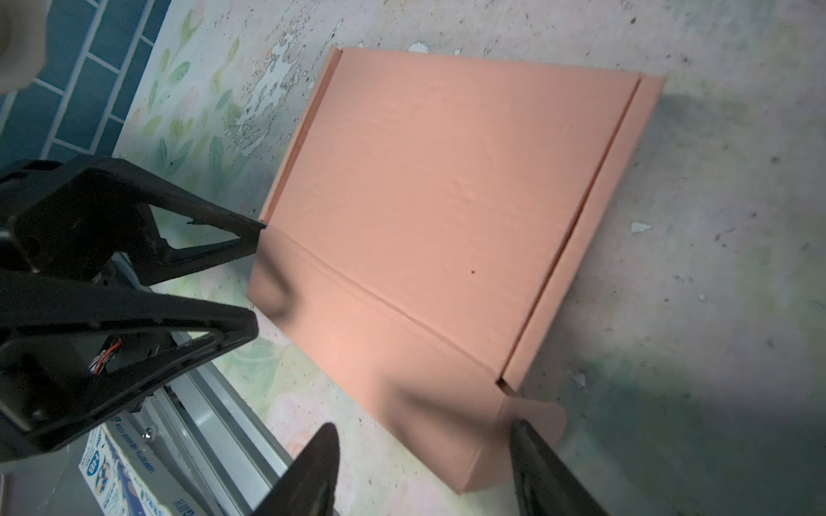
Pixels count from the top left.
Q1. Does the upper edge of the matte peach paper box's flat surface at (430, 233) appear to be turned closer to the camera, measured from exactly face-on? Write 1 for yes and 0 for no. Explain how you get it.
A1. Normal (right, down, forward): x=-0.47, y=-0.21, z=-0.86
Result: 0

